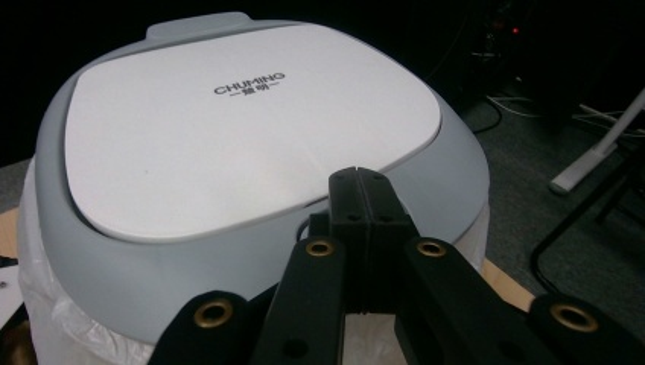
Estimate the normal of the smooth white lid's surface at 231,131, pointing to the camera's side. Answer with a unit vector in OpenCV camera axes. [0.04, -0.67, -0.74]
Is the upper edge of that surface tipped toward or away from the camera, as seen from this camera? Away.
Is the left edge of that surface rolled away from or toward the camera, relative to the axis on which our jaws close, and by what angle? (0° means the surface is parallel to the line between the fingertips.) Toward by 2 deg.
